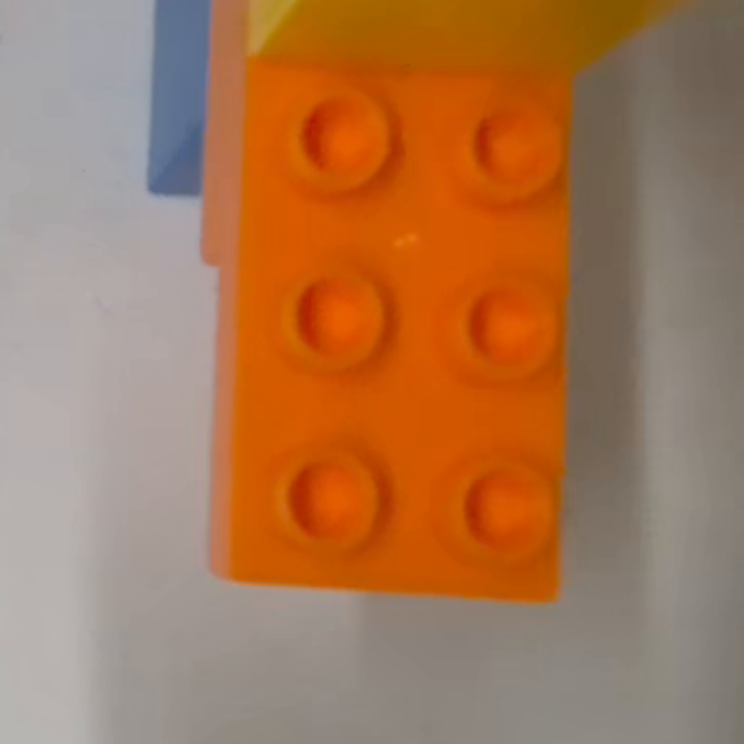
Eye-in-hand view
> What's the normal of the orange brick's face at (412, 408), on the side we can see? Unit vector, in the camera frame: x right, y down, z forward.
x=0.35, y=-0.03, z=-0.94
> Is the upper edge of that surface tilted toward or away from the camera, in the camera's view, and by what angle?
Away from the camera by 1°
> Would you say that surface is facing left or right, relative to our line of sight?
Right
